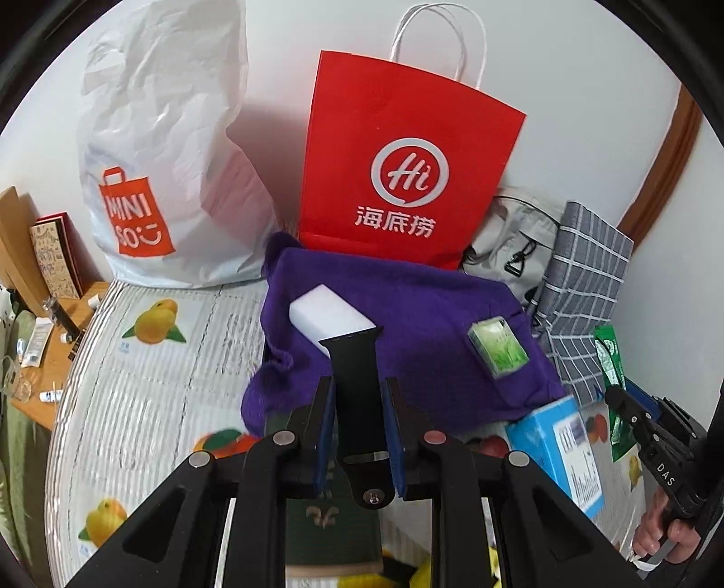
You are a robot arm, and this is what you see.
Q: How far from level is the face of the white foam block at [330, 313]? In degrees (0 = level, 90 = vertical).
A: 1 degree
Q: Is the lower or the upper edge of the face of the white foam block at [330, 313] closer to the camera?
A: the lower edge
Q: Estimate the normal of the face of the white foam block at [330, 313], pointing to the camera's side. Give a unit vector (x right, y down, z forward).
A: [0.19, -0.65, -0.74]
